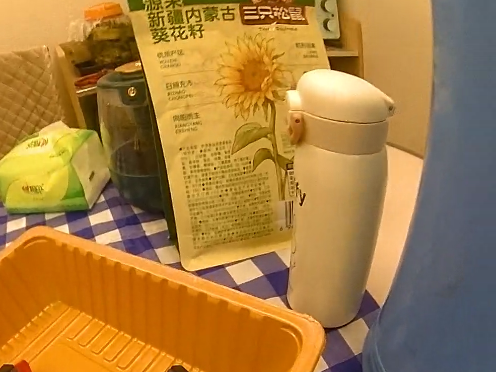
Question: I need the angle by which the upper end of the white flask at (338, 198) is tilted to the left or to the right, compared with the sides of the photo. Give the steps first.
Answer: Ends: upper (340, 71); lower (318, 325)
Result: to the right by 5 deg

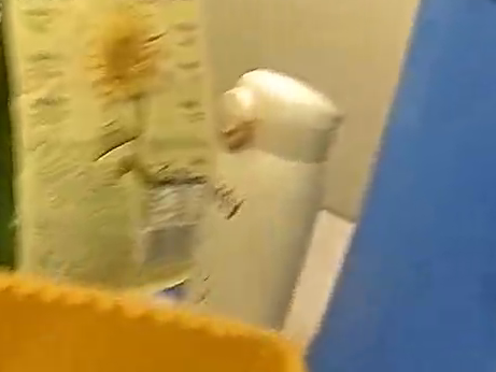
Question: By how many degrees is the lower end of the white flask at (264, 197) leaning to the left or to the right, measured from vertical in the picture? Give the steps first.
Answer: Ends: lower (240, 320); upper (283, 73)
Result: to the left by 10 deg

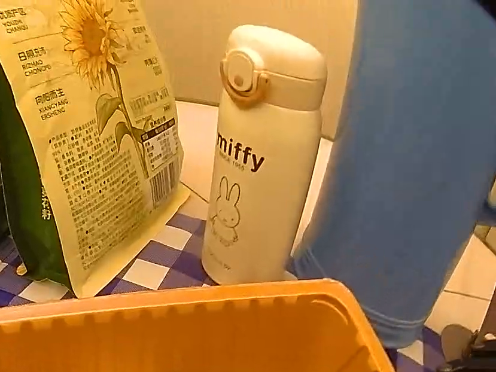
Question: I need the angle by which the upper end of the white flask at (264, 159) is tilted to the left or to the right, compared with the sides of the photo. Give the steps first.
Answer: Ends: upper (277, 29); lower (237, 288)
Result: to the right by 9 deg

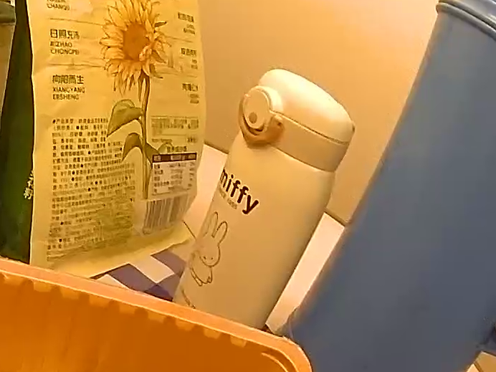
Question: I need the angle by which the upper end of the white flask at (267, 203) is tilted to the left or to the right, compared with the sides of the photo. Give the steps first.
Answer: Ends: upper (309, 81); lower (215, 323)
Result: to the right by 21 deg

